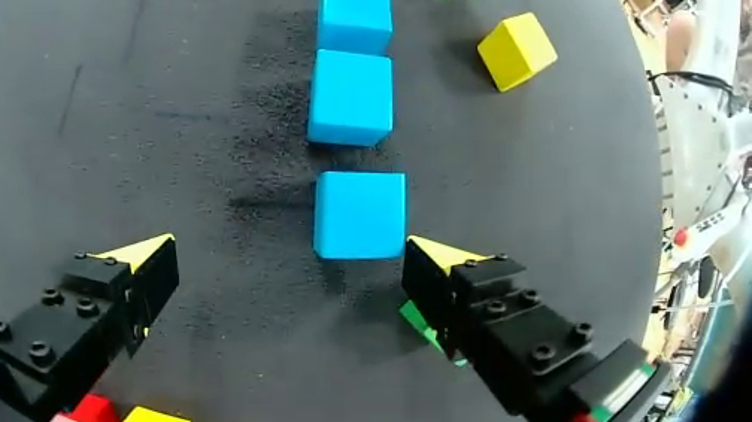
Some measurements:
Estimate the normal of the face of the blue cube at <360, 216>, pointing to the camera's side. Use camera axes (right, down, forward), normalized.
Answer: (0.29, -0.02, -0.96)
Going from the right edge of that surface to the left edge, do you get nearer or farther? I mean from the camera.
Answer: Nearer.
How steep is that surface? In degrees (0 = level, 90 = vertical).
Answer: 1 degree.
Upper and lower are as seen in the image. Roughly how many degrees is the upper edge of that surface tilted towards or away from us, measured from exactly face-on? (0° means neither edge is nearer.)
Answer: 0 degrees.
